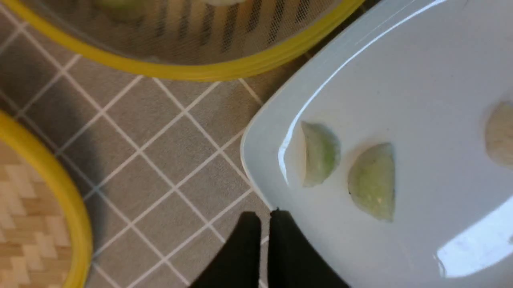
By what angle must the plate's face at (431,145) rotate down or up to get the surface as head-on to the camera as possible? Turn it 12° up
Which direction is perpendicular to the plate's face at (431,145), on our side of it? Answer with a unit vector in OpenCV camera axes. [-0.01, 0.19, -0.98]
